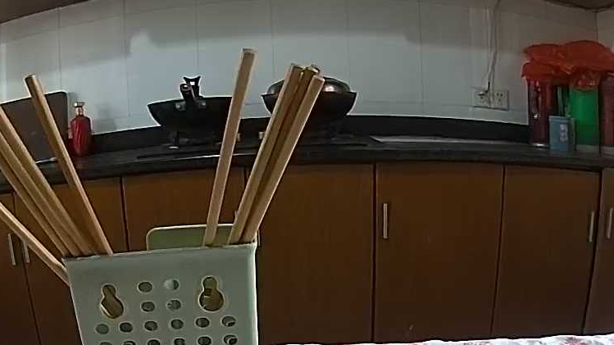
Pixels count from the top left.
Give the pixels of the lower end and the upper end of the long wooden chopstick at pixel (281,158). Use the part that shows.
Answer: (245,244) and (319,73)
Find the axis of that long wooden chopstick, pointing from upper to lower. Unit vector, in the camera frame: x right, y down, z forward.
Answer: x=-0.39, y=0.84, z=0.37
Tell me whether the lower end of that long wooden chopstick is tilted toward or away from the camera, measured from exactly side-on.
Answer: Away from the camera.
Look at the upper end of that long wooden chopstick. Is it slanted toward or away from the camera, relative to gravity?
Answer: Toward the camera.
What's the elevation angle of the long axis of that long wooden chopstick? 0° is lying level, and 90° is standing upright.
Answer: 60 degrees.
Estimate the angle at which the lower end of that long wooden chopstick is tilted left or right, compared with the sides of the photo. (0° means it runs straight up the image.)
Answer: Left by 24 degrees.
